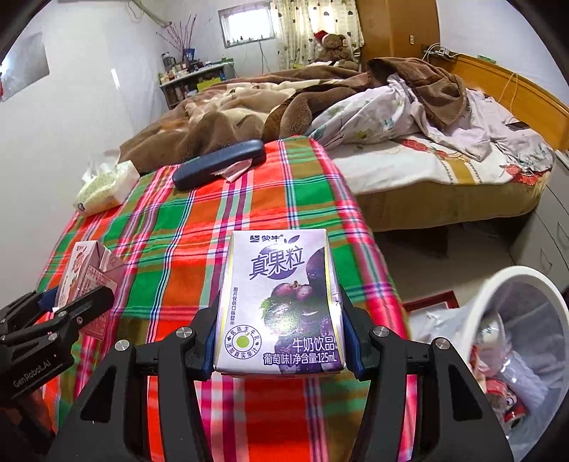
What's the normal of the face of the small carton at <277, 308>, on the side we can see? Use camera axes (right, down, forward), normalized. (-0.04, -0.65, -0.76)
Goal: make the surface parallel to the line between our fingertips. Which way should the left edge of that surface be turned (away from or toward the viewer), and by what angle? turn it 3° toward the viewer
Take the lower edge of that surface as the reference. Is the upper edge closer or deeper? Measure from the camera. deeper
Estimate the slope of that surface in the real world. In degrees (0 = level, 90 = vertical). 6°
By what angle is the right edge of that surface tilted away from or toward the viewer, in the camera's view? 4° toward
